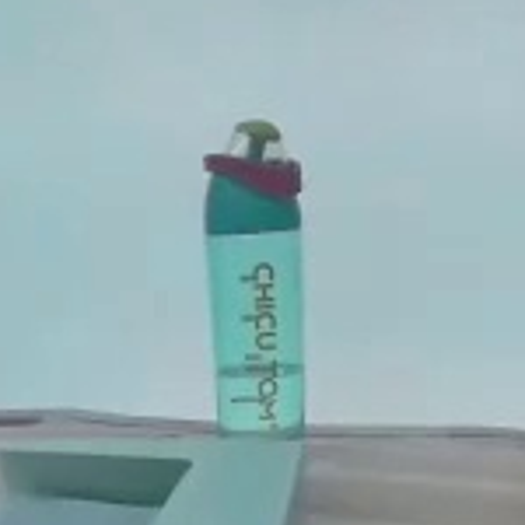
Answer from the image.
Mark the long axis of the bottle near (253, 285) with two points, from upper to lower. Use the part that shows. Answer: (241, 124) and (260, 436)
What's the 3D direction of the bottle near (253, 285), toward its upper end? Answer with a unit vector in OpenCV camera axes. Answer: x=-0.06, y=-1.00, z=0.02
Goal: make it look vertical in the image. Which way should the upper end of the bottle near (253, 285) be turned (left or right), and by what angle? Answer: turn it right by 4 degrees
